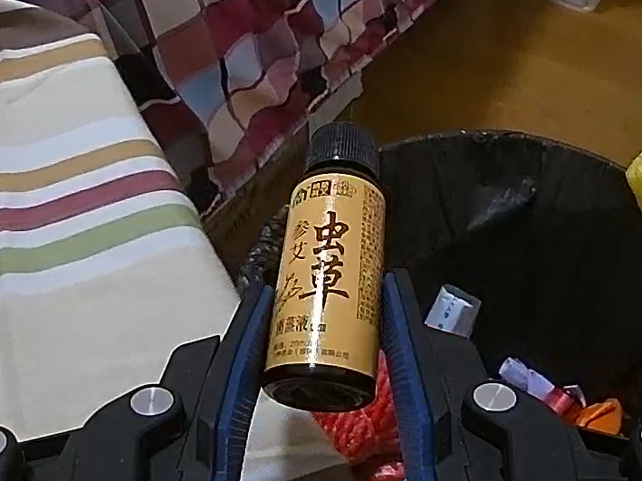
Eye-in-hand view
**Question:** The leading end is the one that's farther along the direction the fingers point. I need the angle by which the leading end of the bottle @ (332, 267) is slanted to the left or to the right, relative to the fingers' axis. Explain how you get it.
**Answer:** Ends: upper (347, 122); lower (317, 411)
Axis, lower to upper (right, down, forward): [0.10, -0.81, 0.58]
Fingers: [-0.01, -0.40, 0.91]
Result: to the right by 7°

